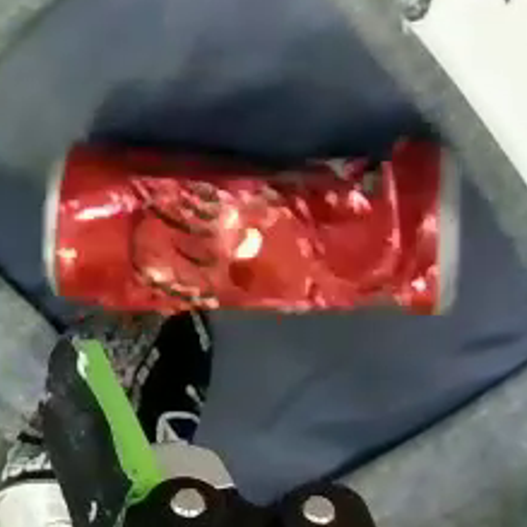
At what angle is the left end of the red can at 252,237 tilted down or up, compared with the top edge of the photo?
0 degrees.
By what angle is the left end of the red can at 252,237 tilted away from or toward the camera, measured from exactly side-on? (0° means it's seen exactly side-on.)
3 degrees toward the camera.
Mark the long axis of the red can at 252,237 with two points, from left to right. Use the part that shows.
44,237 and 457,234
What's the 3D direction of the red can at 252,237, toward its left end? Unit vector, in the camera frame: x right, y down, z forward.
x=-1.00, y=0.00, z=-0.07
